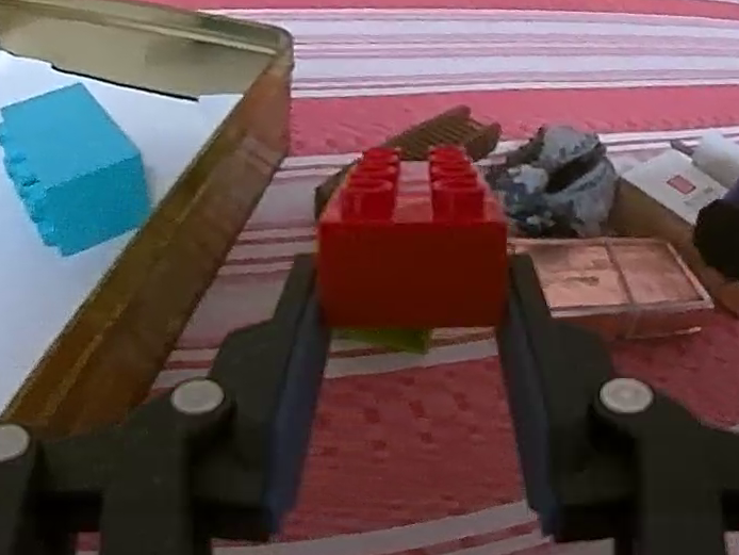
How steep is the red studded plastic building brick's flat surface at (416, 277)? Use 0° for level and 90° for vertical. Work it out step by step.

Normal (right, down, forward): x=-0.04, y=0.38, z=-0.93
Up: x=0.10, y=-0.69, z=-0.71
Result: 67 degrees

